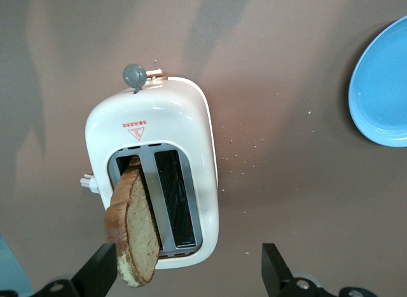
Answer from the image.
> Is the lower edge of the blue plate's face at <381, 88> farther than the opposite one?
yes
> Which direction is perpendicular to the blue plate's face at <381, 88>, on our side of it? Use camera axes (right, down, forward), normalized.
x=0.00, y=0.34, z=-0.94
